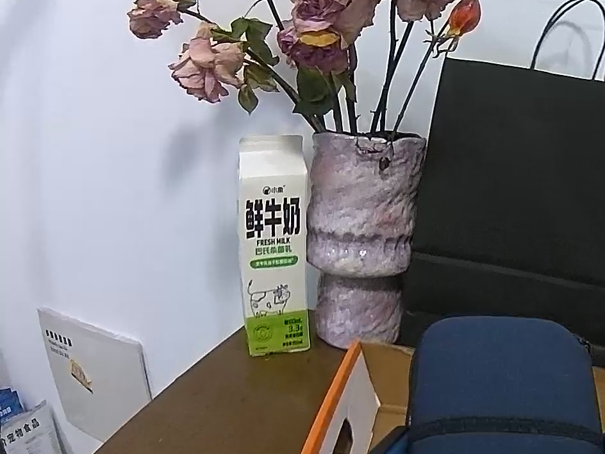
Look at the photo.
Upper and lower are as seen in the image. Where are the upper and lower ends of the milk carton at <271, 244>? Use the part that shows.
<273, 135> and <277, 353>
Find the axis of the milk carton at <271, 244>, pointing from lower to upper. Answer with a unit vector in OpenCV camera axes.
[0.00, -0.98, -0.20]
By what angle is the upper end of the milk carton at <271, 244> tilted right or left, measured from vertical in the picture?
Left by 1 degree
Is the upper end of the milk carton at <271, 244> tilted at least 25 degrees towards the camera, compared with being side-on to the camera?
No
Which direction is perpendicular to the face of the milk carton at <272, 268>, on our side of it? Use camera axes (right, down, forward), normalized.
[0.15, 0.22, -0.96]
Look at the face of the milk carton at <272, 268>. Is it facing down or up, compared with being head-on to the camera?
Down
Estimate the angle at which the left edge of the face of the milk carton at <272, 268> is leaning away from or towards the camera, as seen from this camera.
Towards by 6 degrees
